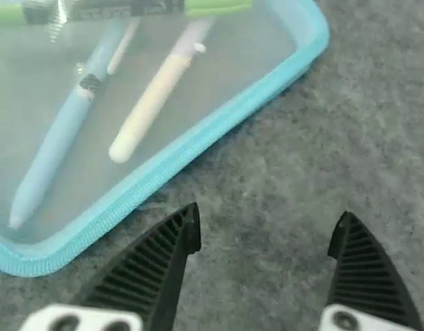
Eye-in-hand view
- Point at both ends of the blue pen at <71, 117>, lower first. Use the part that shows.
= <12, 227> and <127, 13>
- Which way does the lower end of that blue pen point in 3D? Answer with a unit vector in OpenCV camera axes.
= x=-0.38, y=0.91, z=-0.20
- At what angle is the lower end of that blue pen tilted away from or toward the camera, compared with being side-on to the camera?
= 10° toward
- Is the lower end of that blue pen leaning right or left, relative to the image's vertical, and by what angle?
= 28° left
